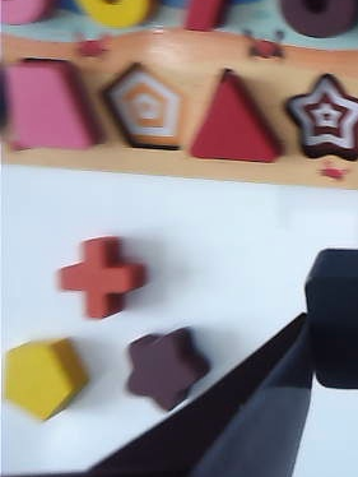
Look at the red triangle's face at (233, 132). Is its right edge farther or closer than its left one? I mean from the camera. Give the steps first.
Normal (right, down, forward): (-0.45, 0.48, -0.75)
Result: Closer.
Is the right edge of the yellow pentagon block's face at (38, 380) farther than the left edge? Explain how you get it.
Normal (right, down, forward): (-0.46, 0.11, -0.88)
Result: No.
